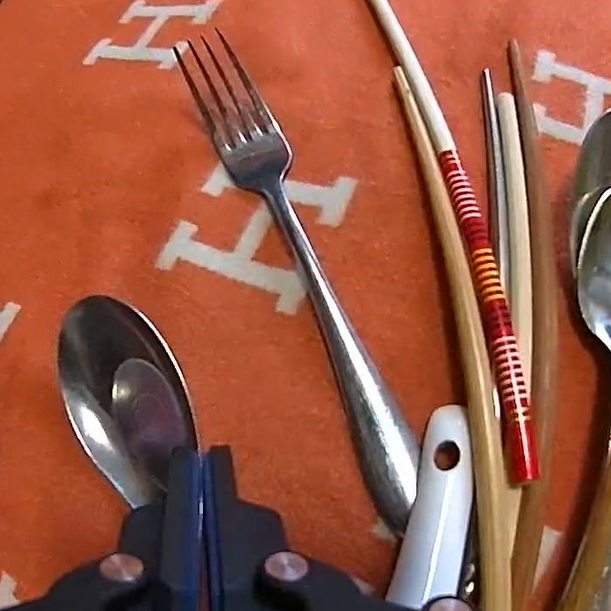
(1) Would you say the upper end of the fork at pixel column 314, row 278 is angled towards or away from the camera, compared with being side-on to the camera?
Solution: away
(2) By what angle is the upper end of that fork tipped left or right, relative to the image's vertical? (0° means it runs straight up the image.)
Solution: 24° left
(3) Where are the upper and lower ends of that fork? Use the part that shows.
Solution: column 195, row 37 and column 414, row 528
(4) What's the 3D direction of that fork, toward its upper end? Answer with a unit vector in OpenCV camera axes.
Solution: (-0.36, -0.85, 0.38)
